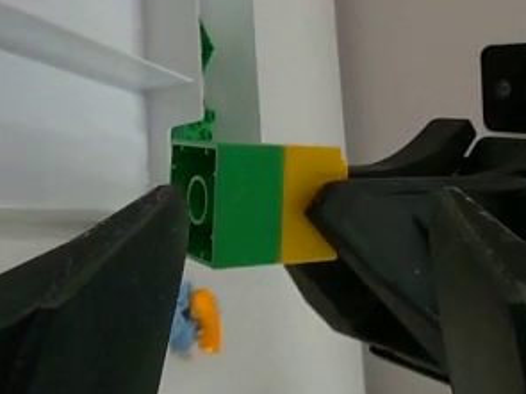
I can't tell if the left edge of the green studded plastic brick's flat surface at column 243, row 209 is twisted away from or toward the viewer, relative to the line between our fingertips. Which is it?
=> toward the viewer
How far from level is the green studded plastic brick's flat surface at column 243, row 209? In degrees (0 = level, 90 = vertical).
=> 35 degrees
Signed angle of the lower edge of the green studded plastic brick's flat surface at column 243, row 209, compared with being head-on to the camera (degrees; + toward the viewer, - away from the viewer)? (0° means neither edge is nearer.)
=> -4
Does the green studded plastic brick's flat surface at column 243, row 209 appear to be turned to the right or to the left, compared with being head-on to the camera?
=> to the right
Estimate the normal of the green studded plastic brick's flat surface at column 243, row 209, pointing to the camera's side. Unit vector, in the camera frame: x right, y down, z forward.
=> [0.55, 0.05, -0.83]
